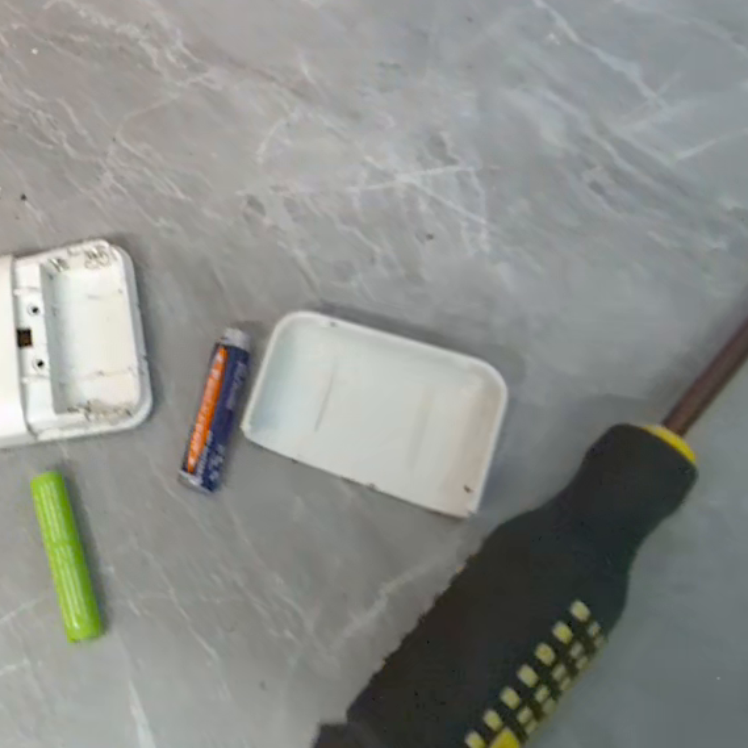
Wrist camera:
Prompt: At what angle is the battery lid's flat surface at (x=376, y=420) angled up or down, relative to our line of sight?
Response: up by 7°

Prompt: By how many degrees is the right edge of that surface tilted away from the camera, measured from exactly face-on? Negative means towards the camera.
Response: -2

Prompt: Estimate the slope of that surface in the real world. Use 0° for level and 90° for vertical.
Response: 8°

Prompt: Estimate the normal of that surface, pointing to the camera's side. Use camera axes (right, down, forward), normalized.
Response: [-0.04, -0.17, -0.98]

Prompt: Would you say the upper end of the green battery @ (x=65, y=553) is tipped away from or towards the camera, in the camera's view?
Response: away

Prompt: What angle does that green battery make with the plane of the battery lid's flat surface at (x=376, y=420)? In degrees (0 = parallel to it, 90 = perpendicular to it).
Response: 3°

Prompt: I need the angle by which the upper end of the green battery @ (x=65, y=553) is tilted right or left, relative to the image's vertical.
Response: left by 14°

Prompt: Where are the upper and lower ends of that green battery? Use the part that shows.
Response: (x=44, y=471) and (x=87, y=640)

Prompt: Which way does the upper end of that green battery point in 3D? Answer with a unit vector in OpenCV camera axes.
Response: [-0.36, -0.90, 0.23]

